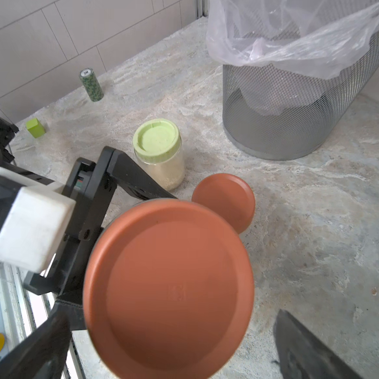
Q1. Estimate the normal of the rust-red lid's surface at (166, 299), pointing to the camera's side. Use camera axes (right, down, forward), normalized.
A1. x=0.31, y=-0.06, z=-0.95

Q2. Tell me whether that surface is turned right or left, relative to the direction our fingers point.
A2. right

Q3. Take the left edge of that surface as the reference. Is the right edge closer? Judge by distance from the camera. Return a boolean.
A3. false

